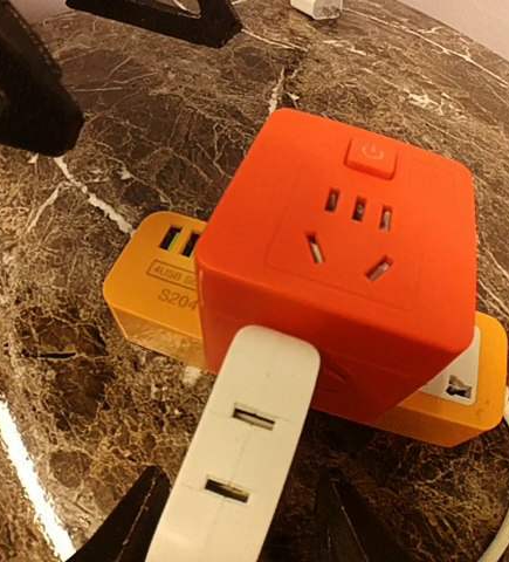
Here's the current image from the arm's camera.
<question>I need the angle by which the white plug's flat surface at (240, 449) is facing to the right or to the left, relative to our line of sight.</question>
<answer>2° right.</answer>
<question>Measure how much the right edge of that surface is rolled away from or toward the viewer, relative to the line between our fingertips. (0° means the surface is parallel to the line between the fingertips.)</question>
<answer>3° away.</answer>
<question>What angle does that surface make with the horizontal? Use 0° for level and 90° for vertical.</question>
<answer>0°.</answer>
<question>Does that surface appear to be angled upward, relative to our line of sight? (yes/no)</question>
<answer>Yes.</answer>
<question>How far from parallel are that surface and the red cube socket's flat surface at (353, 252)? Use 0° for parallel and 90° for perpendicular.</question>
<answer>2°.</answer>
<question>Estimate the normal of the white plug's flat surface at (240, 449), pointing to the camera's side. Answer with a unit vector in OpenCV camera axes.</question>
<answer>x=0.06, y=-0.55, z=-0.83</answer>
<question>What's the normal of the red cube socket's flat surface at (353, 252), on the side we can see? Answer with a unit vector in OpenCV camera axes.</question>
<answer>x=0.04, y=-0.53, z=-0.85</answer>
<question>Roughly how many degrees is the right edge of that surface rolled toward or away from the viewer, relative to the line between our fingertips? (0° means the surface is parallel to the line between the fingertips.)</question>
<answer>2° away.</answer>
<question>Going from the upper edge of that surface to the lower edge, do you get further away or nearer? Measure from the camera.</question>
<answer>Nearer.</answer>
